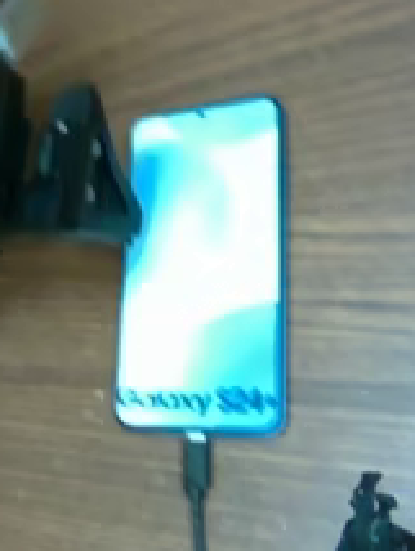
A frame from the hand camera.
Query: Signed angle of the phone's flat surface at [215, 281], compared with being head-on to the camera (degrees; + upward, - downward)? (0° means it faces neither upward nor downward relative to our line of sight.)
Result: 17
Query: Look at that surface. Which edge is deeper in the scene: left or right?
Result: Left.
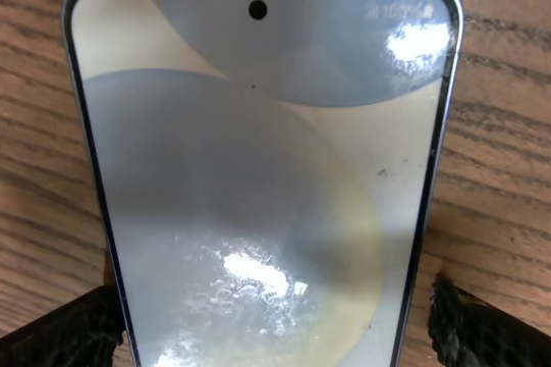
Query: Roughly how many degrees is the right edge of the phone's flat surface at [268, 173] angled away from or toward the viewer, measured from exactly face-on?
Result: 3 degrees toward.
